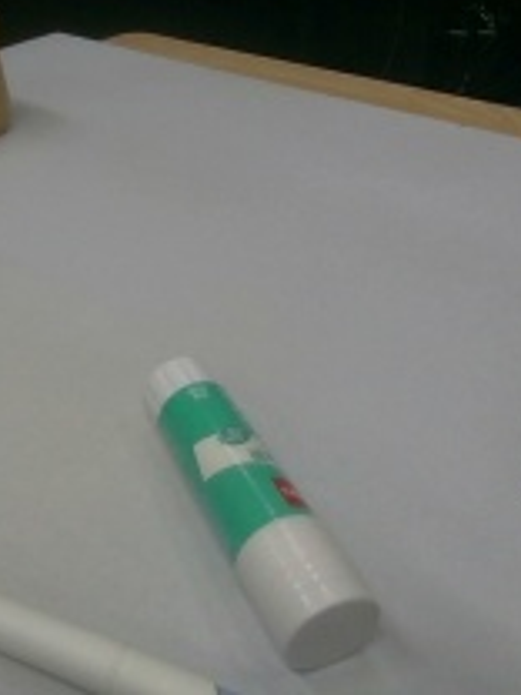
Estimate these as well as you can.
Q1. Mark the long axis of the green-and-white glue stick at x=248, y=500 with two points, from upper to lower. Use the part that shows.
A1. x=164, y=364 and x=345, y=658

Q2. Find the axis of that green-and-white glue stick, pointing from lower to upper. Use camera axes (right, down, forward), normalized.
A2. x=-0.46, y=-0.57, z=0.69

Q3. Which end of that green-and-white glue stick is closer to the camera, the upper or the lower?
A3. the lower end

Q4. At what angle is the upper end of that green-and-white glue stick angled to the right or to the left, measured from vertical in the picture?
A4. to the left by 32 deg

